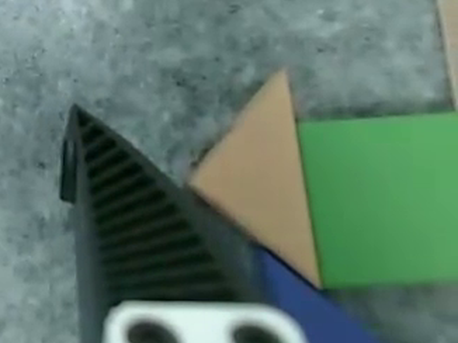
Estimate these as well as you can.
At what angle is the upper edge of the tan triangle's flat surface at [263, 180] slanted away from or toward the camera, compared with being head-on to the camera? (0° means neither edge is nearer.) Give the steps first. Normal (right, down, forward): [0.23, -0.05, -0.97]
Result: 2 degrees away
